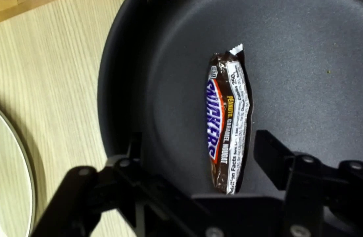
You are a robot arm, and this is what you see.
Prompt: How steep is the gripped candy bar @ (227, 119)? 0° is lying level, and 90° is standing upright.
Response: 3°

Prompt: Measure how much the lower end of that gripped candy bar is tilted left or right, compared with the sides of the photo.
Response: Left by 1°

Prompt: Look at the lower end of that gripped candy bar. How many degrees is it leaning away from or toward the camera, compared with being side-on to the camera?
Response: Away by 4°

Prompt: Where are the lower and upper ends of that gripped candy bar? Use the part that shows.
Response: (226, 193) and (229, 45)

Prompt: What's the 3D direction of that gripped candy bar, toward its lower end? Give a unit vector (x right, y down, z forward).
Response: [0.00, 1.00, 0.07]

